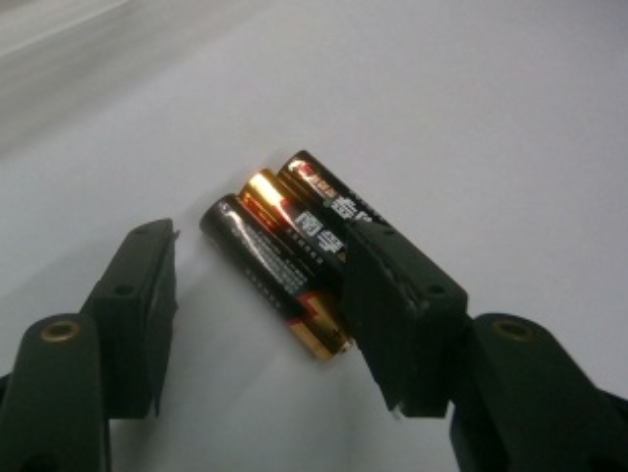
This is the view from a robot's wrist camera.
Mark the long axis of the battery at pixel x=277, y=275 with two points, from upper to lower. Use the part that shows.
x=214, y=204 and x=344, y=351

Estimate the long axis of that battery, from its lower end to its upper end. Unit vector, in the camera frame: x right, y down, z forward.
[-0.67, -0.74, 0.05]

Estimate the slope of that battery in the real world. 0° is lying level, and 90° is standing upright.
3 degrees

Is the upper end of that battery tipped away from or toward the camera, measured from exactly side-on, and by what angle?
Away by 2 degrees

